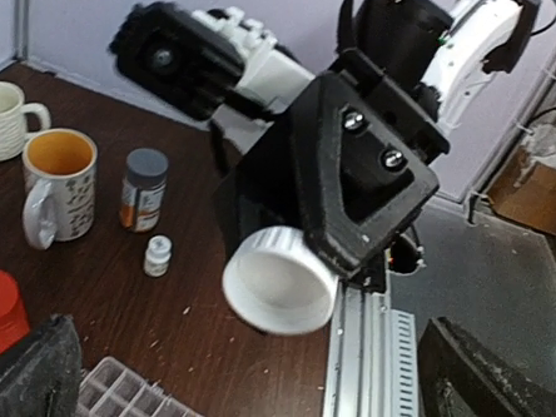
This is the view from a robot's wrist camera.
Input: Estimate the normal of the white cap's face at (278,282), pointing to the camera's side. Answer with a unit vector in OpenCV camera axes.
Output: (-0.22, 0.49, -0.84)
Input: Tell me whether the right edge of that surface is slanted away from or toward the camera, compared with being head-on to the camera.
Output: Toward the camera
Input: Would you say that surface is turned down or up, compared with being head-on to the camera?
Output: Down
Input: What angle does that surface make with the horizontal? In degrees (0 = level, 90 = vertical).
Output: 81 degrees
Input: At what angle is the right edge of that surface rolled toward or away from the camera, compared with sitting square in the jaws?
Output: 16 degrees toward the camera
